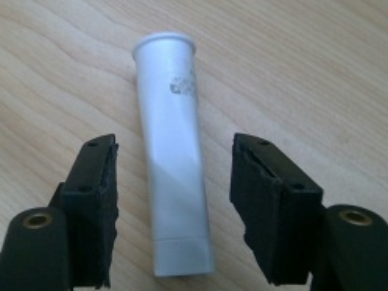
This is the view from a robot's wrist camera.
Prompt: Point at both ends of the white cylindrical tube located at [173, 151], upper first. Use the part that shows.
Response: [164, 32] and [183, 274]

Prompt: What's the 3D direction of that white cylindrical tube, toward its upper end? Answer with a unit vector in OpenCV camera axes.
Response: (-0.09, -0.97, 0.22)

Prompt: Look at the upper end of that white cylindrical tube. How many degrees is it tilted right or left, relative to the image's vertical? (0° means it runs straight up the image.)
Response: 5° left

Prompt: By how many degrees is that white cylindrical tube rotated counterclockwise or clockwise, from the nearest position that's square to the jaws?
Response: 4° counterclockwise

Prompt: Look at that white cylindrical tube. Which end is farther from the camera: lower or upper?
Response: upper

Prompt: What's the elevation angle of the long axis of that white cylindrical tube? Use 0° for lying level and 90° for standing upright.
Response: 4°

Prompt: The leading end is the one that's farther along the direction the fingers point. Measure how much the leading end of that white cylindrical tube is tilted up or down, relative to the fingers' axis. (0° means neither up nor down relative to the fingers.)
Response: 57° up

